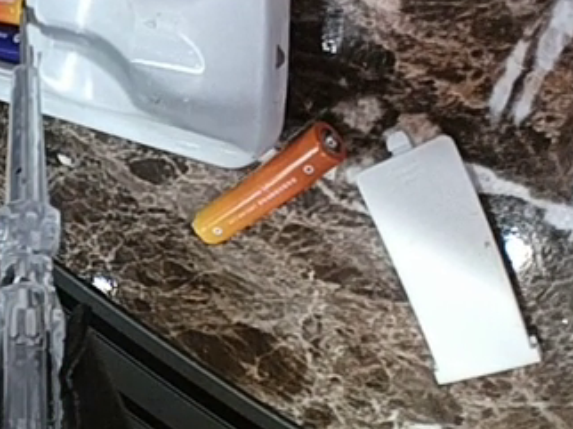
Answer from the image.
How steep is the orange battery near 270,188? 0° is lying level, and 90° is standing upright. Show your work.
Ends: right 340,136; left 198,236
Axis, left to right (right, down, forward): (0.71, -0.45, -0.54)
Up: (-0.36, 0.46, -0.81)
Result: 1°.
